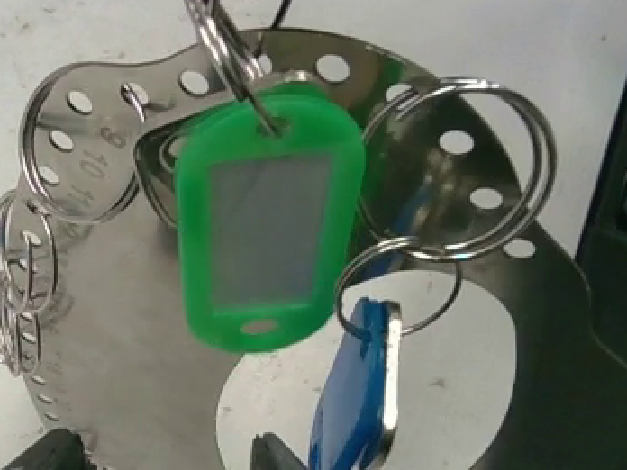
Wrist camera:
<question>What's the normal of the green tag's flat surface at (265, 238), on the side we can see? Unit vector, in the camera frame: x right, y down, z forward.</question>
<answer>x=0.27, y=0.48, z=-0.84</answer>
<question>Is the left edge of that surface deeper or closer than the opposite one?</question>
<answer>Closer.</answer>
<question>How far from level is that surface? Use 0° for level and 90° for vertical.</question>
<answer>69 degrees.</answer>
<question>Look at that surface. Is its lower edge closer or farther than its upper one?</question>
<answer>Farther.</answer>
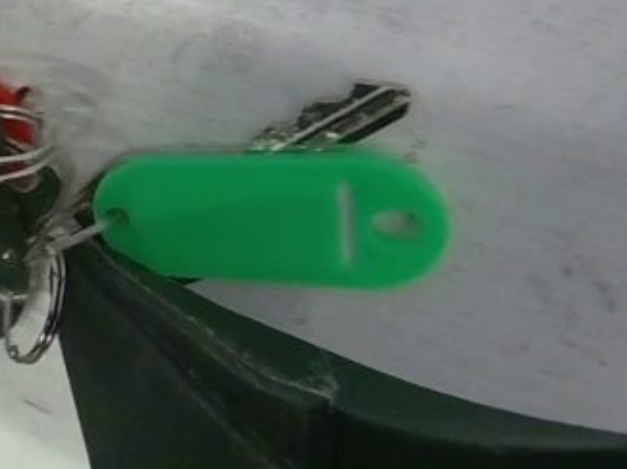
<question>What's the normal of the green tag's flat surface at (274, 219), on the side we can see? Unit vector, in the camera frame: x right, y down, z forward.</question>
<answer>x=-0.08, y=0.52, z=-0.85</answer>
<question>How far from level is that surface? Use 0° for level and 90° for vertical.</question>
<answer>3 degrees.</answer>
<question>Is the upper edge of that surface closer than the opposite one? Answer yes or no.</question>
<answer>Yes.</answer>
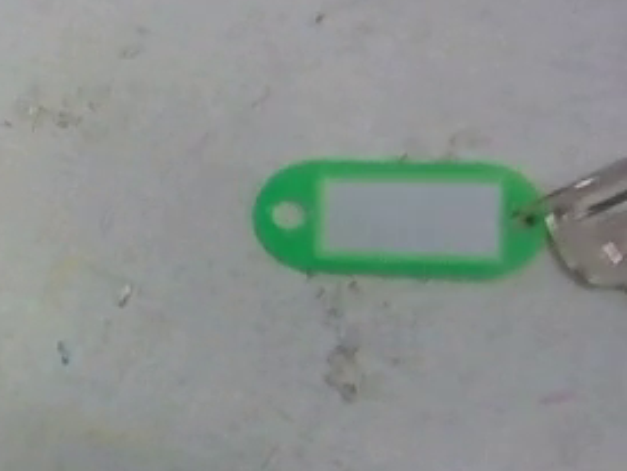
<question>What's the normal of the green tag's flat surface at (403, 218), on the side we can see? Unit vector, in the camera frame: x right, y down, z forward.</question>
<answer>x=0.36, y=-0.23, z=-0.90</answer>
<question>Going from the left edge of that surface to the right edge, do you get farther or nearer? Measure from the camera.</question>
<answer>Farther.</answer>
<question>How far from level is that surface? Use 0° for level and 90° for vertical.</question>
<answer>1 degree.</answer>
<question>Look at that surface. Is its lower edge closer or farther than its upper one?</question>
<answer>Closer.</answer>
